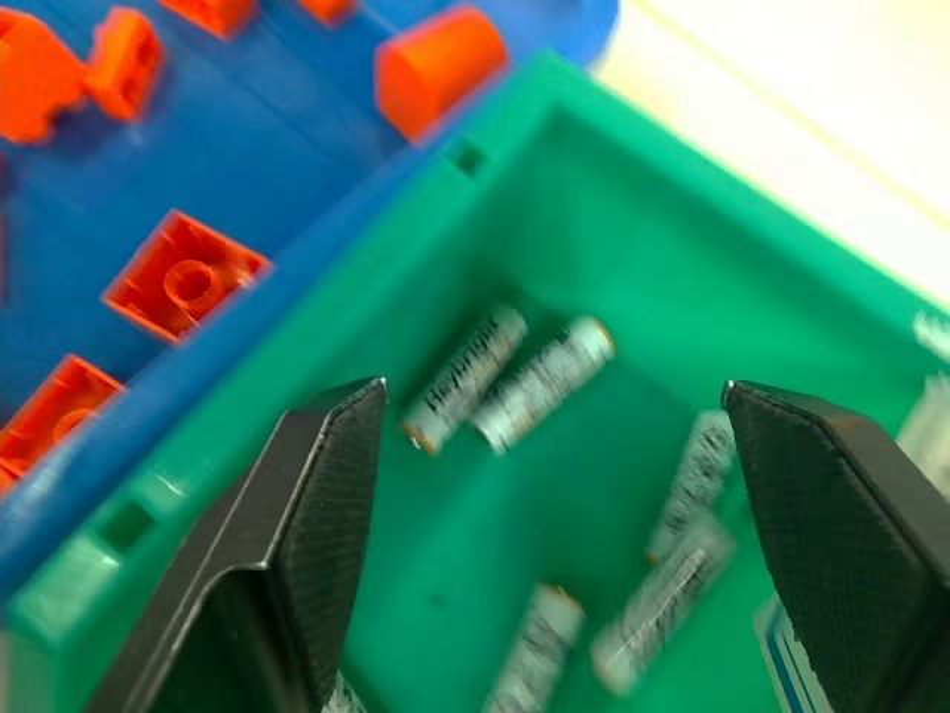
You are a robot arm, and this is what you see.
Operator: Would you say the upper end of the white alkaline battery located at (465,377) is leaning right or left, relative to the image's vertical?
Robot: right
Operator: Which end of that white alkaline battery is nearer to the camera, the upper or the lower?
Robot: lower
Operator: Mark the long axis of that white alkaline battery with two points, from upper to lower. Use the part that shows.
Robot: (516,311) and (413,444)
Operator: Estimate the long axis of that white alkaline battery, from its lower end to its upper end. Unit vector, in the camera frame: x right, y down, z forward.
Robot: [0.59, -0.76, 0.26]
